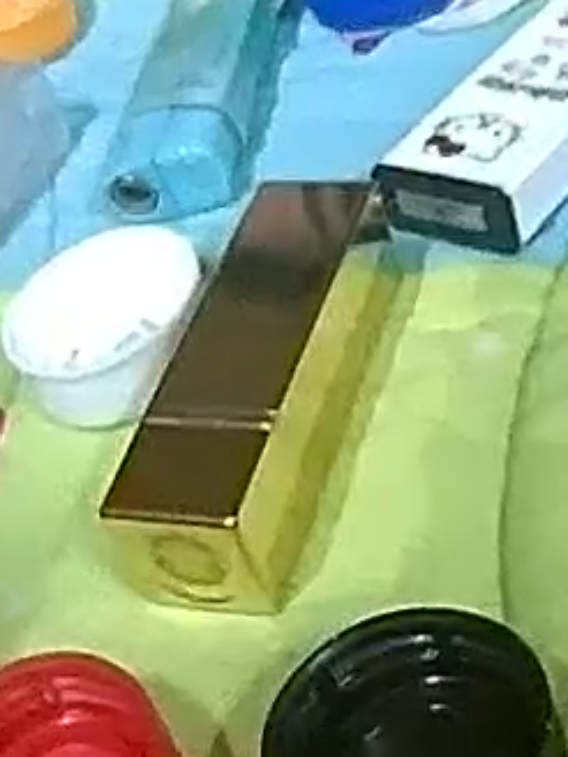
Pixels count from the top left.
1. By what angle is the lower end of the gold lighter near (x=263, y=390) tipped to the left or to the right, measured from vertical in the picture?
left by 23°
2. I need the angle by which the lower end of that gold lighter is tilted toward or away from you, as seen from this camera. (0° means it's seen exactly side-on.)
toward by 37°
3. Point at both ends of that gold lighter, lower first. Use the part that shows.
(x=177, y=604) and (x=355, y=178)
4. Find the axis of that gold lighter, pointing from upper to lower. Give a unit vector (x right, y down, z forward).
[-0.31, 0.74, -0.60]
